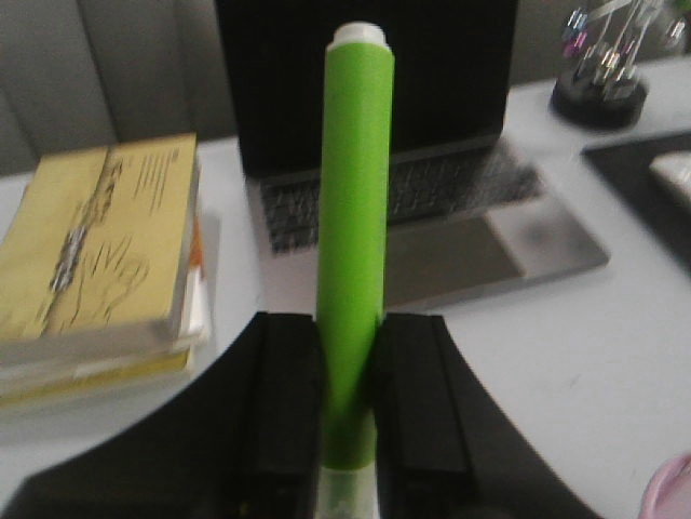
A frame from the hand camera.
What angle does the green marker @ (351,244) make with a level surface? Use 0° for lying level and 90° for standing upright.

49 degrees

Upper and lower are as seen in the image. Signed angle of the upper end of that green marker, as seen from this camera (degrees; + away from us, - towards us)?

-4

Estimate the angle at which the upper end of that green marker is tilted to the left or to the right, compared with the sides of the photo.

2 degrees to the right

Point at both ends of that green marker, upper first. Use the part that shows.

(358,23) and (343,469)

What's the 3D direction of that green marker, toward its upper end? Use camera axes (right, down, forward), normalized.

[0.03, -1.00, -0.09]

